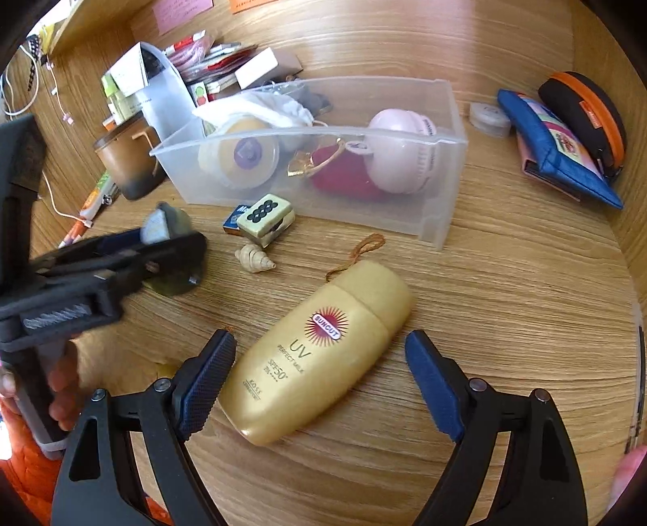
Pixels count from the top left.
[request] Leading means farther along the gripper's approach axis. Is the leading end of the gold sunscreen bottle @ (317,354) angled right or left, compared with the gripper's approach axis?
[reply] Right.
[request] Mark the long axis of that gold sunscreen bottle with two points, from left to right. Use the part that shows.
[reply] (232,426) and (397,274)
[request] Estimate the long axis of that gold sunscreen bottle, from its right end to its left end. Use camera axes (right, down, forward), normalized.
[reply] (-0.72, 0.60, -0.35)
